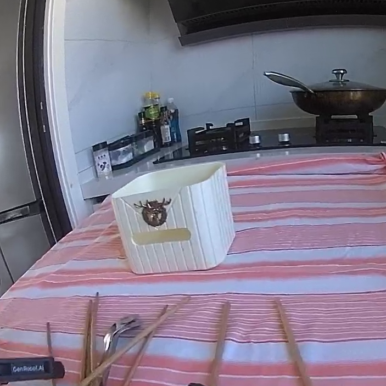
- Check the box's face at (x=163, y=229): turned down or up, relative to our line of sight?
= down
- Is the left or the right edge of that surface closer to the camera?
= right
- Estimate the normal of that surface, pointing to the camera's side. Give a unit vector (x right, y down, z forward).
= [-0.32, 0.33, -0.89]
